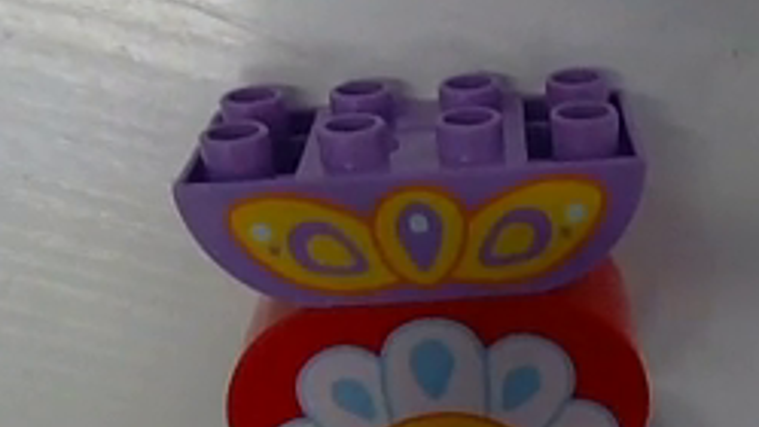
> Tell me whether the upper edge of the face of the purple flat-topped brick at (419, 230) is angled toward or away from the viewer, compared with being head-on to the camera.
toward
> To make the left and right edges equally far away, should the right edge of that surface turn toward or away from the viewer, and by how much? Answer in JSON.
{"turn": "away", "degrees": 3}
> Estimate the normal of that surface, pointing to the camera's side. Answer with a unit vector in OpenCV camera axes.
[-0.07, 0.38, -0.92]
